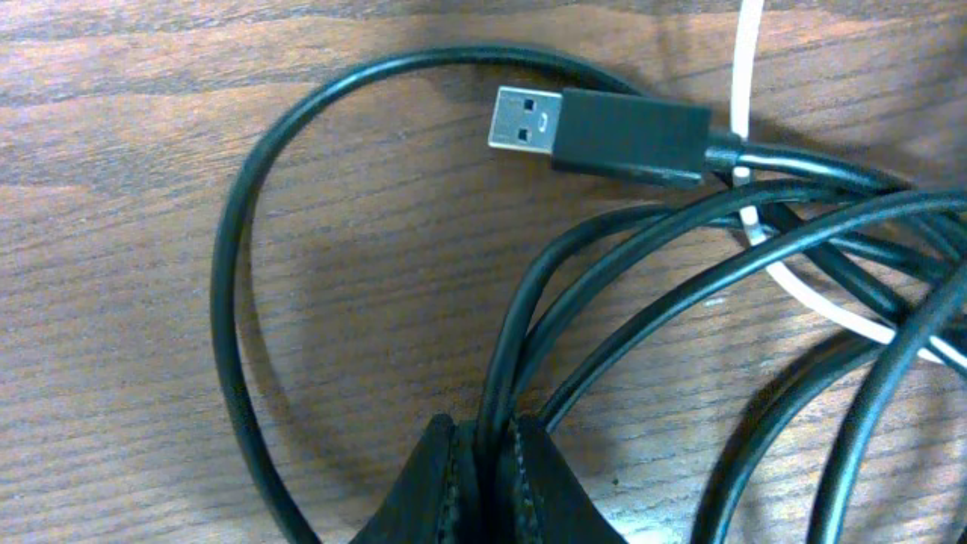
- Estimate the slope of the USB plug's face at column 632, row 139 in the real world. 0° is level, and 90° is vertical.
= 8 degrees
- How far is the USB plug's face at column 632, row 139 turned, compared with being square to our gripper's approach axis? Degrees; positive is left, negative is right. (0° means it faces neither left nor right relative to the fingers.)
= 8
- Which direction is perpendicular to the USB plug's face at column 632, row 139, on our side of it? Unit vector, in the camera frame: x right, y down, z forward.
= x=-0.13, y=-0.02, z=-0.99
